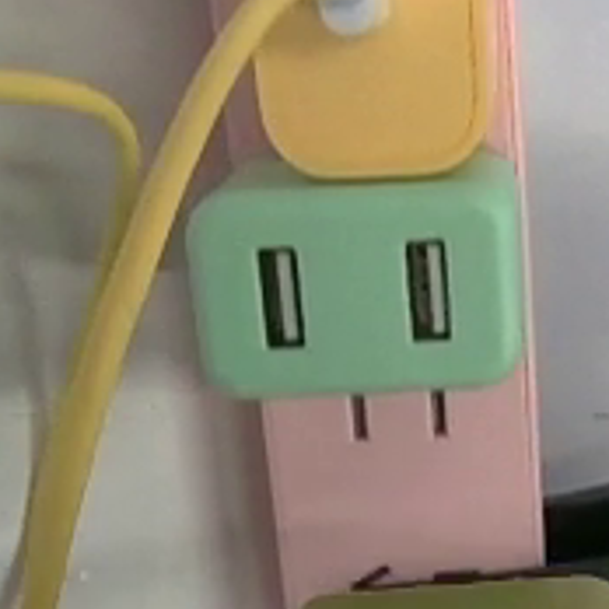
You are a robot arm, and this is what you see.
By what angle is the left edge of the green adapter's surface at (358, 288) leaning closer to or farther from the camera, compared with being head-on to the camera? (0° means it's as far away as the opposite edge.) farther from the camera by 4°
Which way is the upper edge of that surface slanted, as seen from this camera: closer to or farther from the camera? closer to the camera
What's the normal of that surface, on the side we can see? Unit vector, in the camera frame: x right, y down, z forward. x=-0.11, y=0.24, z=-0.96
